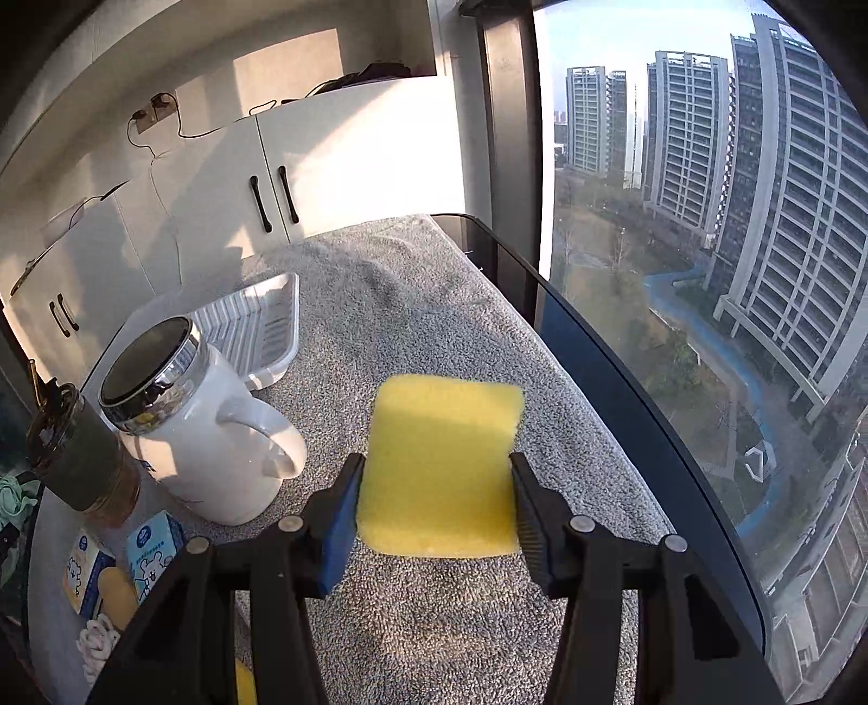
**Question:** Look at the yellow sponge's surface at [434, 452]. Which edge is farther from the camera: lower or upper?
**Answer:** the upper edge

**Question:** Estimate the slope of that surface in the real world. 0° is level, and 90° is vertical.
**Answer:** 13 deg

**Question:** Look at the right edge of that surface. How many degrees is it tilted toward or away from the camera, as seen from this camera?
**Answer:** toward the camera by 5 deg

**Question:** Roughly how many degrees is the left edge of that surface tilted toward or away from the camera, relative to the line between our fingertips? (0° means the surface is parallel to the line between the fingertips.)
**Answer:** away from the camera by 5 deg

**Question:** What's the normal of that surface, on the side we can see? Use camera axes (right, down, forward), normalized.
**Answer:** (-0.08, -0.59, -0.81)

